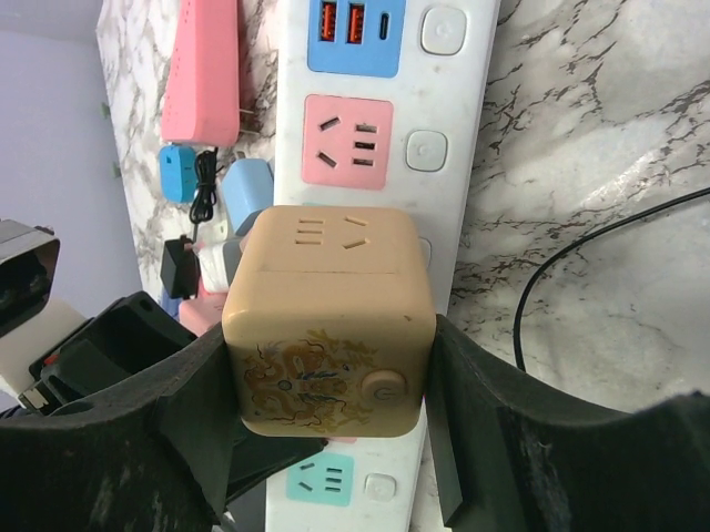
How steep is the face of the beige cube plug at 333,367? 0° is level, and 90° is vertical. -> 51°
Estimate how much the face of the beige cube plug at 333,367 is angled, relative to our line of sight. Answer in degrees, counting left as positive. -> 4
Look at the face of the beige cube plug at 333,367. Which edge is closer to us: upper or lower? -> upper
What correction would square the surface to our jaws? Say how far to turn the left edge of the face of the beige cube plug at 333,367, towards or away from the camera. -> 0°
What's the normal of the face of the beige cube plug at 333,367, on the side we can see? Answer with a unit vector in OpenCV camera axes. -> x=-0.02, y=0.48, z=-0.88
